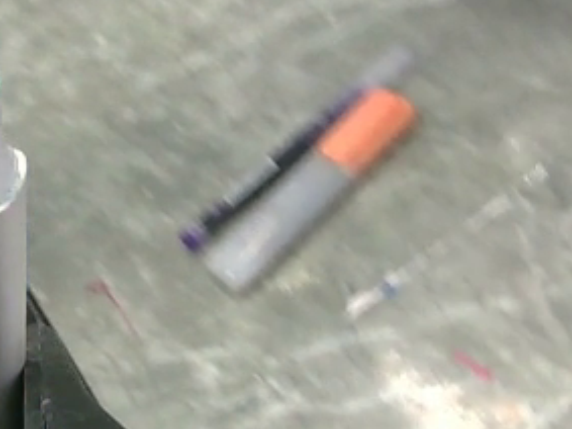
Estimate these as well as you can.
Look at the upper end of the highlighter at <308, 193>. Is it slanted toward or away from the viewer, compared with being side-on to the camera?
Away from the viewer.

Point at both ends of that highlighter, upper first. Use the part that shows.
<403, 97> and <220, 281>

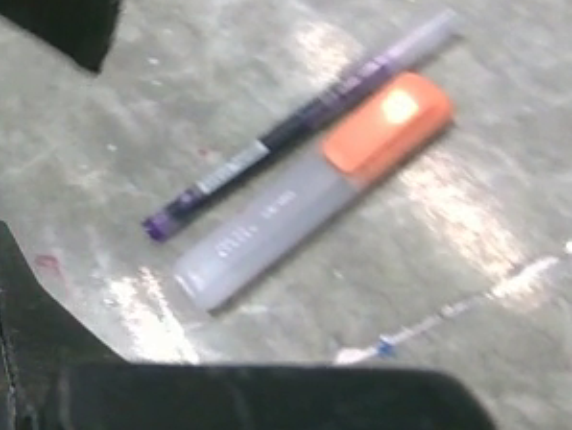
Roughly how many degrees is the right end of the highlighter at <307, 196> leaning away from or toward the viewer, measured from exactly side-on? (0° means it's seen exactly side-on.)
0 degrees.

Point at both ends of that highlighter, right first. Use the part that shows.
<439, 88> and <188, 294>

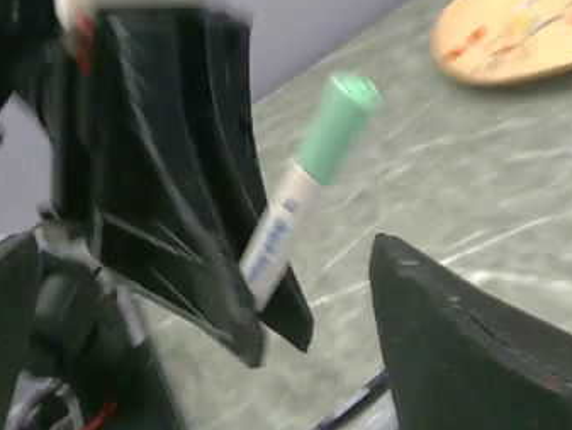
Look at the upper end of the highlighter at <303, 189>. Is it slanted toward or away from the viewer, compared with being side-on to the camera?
Toward the viewer.

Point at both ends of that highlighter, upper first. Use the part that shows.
<367, 78> and <239, 298>

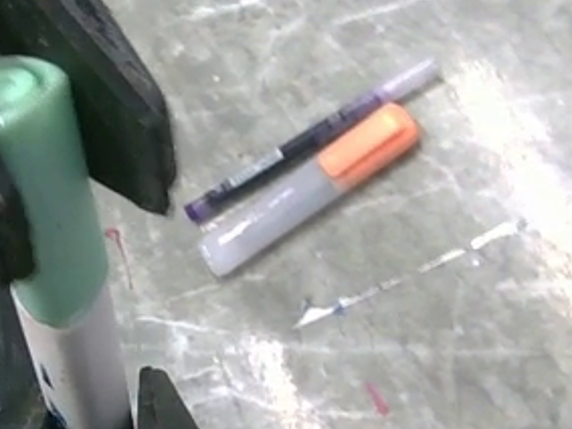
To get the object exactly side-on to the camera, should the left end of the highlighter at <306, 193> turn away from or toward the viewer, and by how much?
Turn it 8 degrees toward the viewer.

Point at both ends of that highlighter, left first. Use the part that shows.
<207, 265> and <411, 116>

